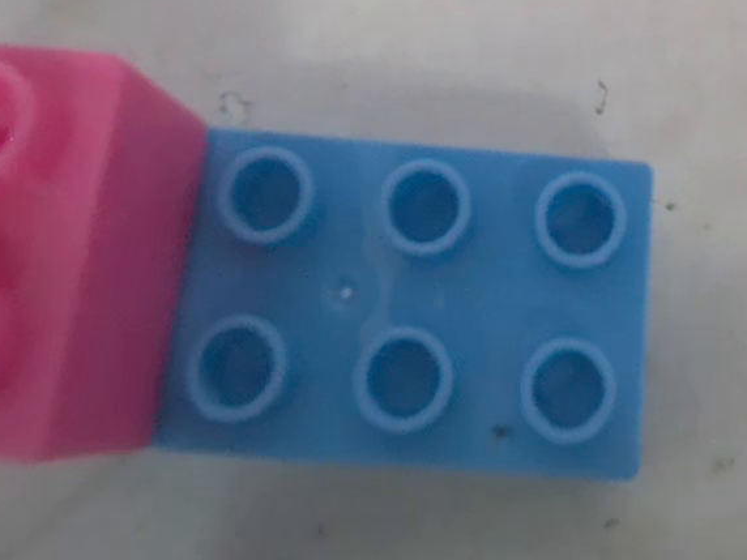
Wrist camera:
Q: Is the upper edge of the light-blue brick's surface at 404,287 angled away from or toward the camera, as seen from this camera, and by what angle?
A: 6 degrees away from the camera.
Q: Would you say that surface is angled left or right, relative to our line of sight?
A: Left.
